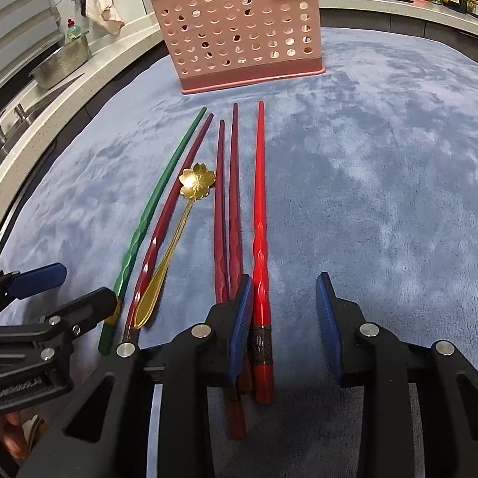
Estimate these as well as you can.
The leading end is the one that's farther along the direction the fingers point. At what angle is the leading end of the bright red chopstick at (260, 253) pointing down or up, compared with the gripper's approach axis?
up by 40°
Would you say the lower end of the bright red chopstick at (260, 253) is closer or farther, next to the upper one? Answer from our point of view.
closer
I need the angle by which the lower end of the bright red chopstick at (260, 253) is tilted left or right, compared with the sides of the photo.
right by 1°
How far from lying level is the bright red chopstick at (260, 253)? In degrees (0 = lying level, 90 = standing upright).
1°
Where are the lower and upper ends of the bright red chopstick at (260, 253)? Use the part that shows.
(265, 403) and (261, 101)
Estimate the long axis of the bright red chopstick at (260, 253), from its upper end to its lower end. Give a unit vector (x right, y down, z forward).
x=-0.04, y=0.86, z=-0.51
